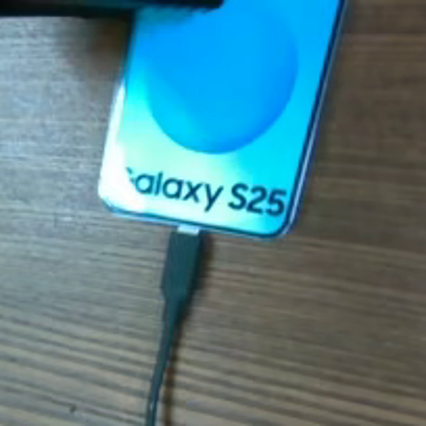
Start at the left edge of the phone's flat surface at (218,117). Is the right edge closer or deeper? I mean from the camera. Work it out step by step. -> Normal (right, down, forward): (-0.27, -0.04, -0.96)
Result: closer
